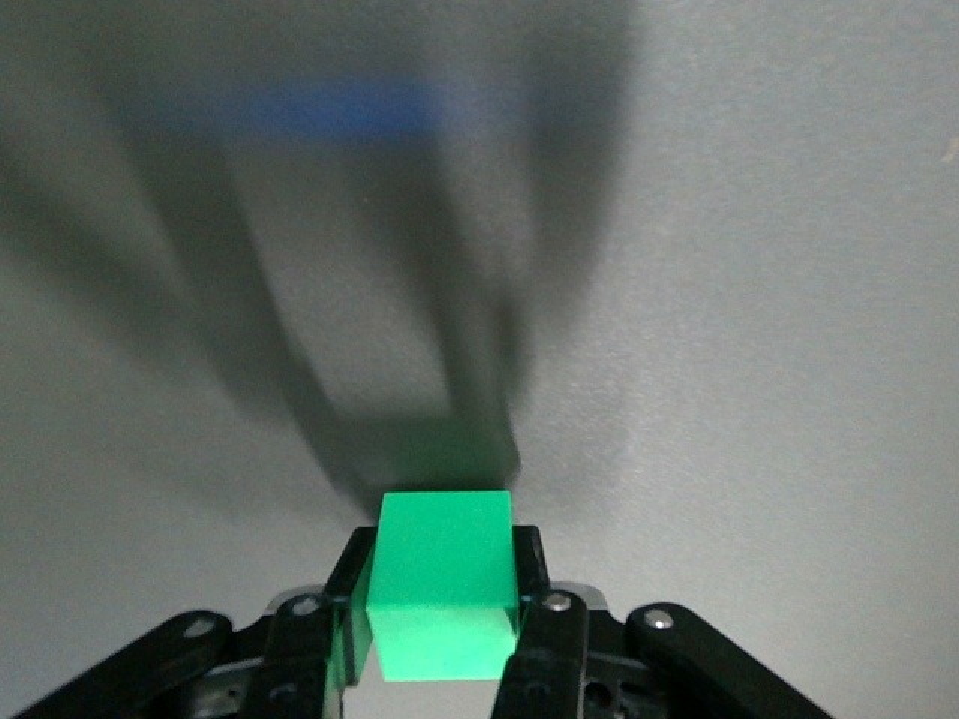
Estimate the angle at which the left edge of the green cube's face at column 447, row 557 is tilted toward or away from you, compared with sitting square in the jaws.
1 deg toward me

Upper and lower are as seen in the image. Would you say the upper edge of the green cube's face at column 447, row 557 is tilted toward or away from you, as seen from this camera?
away from me

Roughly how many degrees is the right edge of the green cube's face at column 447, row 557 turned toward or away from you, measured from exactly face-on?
4 deg toward me

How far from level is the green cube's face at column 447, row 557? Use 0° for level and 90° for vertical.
89 deg

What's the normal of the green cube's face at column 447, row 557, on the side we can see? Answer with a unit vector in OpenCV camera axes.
x=-0.01, y=-0.79, z=-0.61

